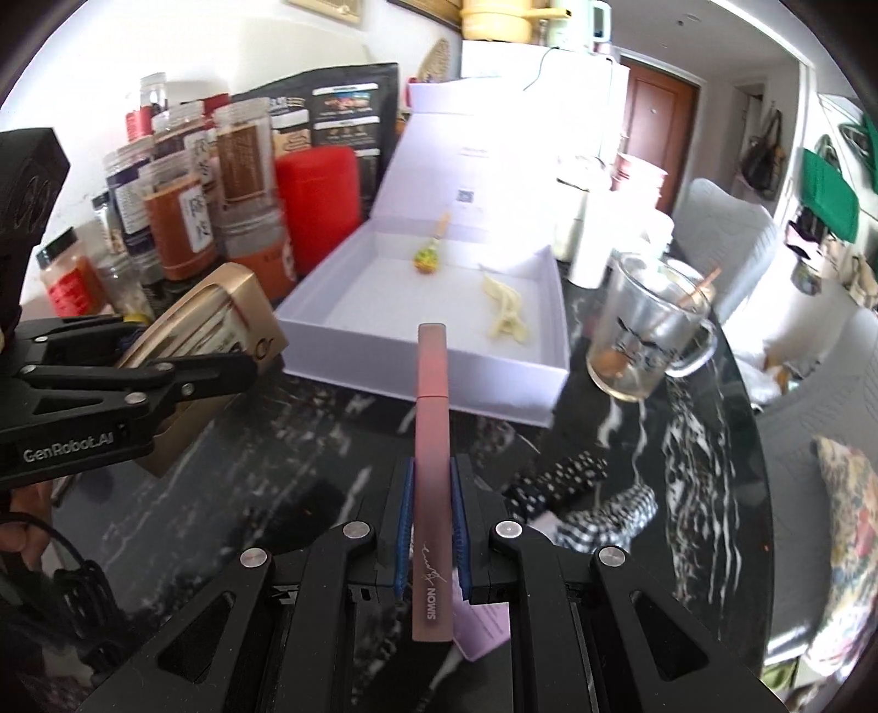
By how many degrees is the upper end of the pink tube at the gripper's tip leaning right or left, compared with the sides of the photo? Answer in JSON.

{"direction": "none", "degrees": 0}

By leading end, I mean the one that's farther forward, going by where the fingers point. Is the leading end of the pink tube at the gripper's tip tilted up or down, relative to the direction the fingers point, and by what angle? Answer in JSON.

{"direction": "up", "degrees": 40}

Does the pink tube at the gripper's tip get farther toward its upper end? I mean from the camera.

yep

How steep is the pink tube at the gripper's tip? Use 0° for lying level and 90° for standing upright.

8°

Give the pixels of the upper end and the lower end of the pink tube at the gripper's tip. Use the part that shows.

<432, 324> and <431, 641>

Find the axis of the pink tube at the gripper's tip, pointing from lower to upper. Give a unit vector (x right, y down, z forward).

x=-0.01, y=-0.78, z=0.62

